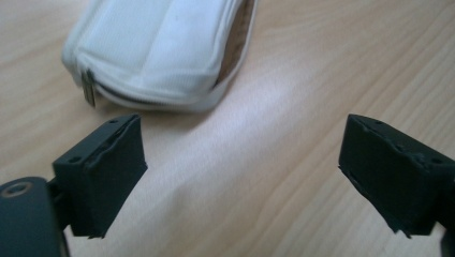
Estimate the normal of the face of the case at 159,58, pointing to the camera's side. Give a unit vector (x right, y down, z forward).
[0.04, -0.21, -0.98]
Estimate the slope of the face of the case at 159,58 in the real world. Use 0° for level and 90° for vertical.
11°.
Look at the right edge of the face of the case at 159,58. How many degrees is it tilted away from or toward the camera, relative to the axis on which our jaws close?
Away by 2°.
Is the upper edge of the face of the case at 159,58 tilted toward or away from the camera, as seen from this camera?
Away.
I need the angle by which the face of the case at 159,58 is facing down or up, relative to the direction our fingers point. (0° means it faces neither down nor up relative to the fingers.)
Up by 30°.
